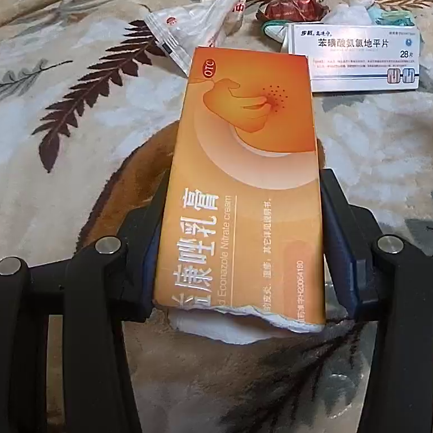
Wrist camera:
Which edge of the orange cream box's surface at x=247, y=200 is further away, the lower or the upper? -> The upper edge
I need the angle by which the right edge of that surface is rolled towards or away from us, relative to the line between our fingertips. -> 7 degrees away from us
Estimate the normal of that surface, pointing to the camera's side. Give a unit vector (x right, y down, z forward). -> (0.05, -0.37, -0.93)
